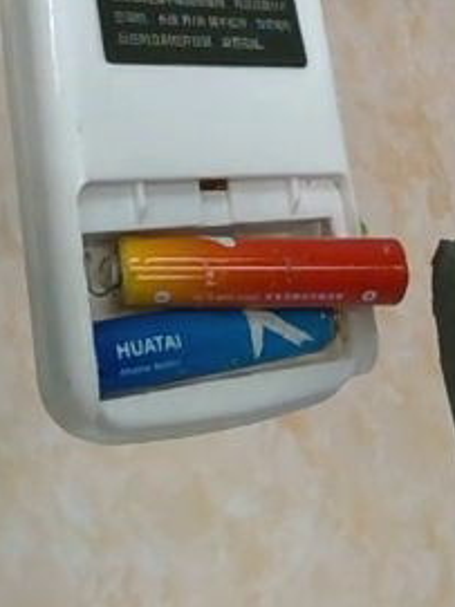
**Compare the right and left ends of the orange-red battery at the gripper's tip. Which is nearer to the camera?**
left

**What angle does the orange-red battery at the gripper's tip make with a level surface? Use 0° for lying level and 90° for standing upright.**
17 deg

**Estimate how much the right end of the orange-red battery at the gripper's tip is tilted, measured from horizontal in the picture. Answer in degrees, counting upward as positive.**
0

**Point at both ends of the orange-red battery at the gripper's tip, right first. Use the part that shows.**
(406, 272) and (119, 273)

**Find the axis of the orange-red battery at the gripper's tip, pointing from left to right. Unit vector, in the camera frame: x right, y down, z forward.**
(0.93, -0.01, 0.38)

